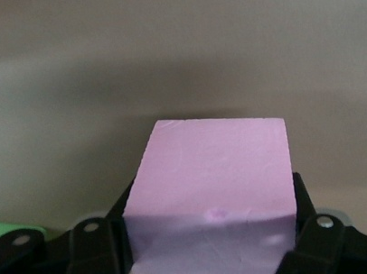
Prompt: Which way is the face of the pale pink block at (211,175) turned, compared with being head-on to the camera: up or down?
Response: Up.

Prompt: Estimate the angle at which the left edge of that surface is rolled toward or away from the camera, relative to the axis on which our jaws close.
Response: 0 deg.

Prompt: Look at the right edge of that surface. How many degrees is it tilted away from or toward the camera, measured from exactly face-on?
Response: Toward the camera by 5 deg.

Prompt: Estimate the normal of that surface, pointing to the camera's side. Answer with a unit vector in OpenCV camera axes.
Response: x=-0.09, y=-0.83, z=-0.55

